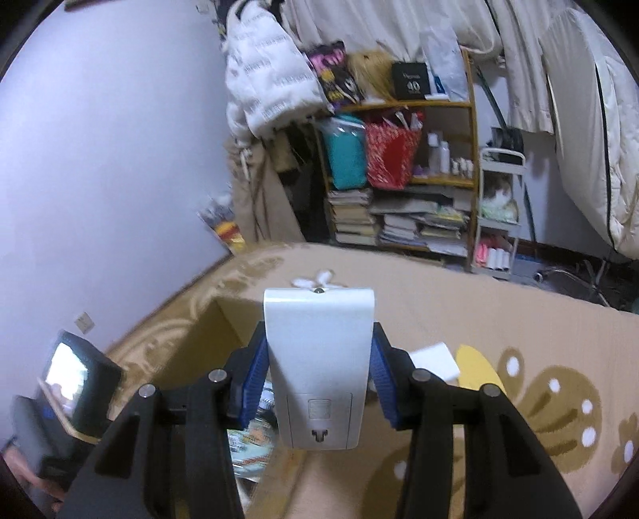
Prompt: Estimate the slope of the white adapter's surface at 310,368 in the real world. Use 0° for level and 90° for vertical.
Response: 56°

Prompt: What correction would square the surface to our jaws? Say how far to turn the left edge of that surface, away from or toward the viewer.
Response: Turn it 4° toward the viewer

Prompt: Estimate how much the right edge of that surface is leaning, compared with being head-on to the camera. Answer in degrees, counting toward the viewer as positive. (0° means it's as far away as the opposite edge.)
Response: 6

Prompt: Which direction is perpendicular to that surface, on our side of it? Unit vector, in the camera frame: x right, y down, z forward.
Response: x=-0.07, y=-0.02, z=-1.00

